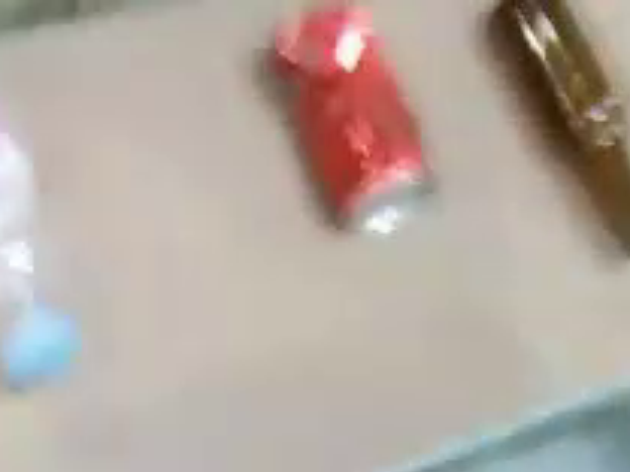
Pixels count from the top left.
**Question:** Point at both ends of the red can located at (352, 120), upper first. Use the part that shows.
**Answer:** (314, 10) and (391, 230)

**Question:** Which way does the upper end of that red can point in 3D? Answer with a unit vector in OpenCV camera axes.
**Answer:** [-0.32, -0.90, 0.29]

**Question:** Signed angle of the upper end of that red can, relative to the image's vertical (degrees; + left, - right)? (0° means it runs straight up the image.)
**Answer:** 19

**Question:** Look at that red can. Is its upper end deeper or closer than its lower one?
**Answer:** deeper

